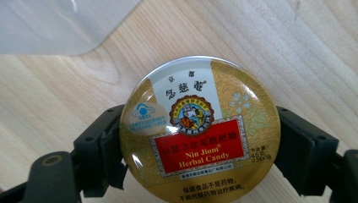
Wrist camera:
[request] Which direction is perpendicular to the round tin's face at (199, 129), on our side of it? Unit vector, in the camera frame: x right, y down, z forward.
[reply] [-0.02, 0.23, -0.97]
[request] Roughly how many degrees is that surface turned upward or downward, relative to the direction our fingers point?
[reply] upward by 5°
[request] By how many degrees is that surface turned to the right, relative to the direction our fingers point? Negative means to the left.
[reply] -2
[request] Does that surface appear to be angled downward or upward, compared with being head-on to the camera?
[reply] downward
